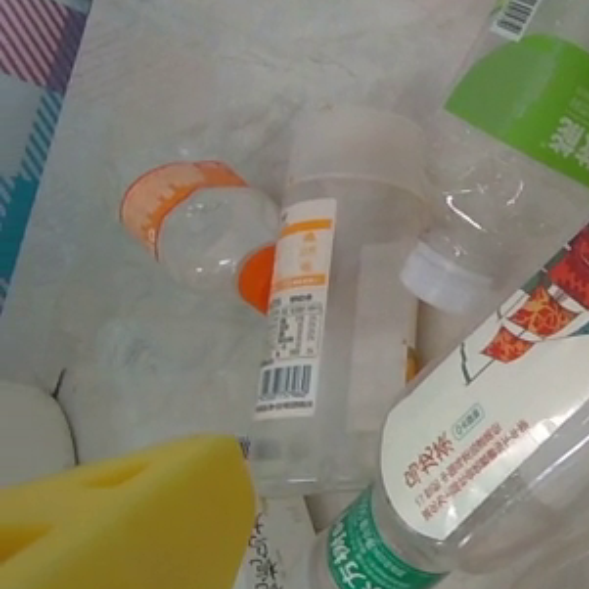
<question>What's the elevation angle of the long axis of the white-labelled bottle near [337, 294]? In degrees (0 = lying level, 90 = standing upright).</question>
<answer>1°.</answer>
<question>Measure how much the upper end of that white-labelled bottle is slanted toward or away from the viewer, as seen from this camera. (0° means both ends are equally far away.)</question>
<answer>11° away.</answer>
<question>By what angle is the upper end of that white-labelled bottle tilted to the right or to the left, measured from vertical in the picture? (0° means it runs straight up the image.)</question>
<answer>6° right.</answer>
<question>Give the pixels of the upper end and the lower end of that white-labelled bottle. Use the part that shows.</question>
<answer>[358, 107] and [316, 495]</answer>
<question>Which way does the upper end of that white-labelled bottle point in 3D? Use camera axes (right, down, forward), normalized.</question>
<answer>[0.09, -0.98, 0.18]</answer>
